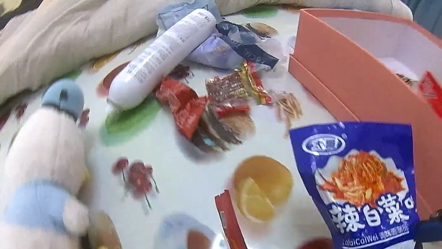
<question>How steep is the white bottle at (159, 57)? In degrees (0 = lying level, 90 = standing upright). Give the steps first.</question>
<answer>Ends: right (212, 14); left (113, 107)
Axis, left to right (right, down, forward): (0.56, -0.73, 0.39)
Up: (-0.05, -0.68, -0.73)
Result: 11°.</answer>
